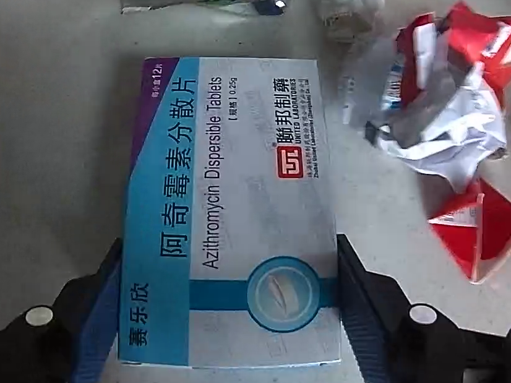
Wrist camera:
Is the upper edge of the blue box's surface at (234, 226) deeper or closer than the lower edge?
Deeper
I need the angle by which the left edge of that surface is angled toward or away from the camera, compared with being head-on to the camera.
Toward the camera by 2°
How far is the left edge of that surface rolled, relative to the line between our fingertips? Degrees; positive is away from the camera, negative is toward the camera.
-1
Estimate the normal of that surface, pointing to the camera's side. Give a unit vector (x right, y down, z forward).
x=0.08, y=-0.29, z=-0.95
